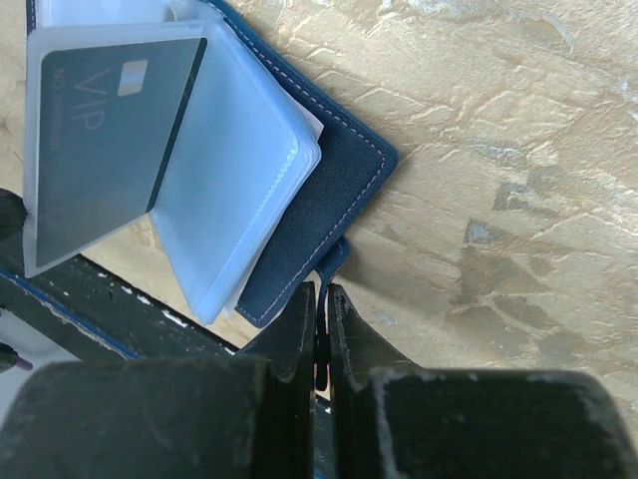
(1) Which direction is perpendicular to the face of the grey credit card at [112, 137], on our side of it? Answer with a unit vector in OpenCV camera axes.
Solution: (0.75, 0.66, -0.11)
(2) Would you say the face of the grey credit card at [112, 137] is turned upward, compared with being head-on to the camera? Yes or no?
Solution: No.
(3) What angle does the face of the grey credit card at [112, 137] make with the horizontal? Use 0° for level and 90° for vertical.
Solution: 86°.
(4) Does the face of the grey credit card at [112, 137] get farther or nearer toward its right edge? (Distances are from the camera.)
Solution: Farther.
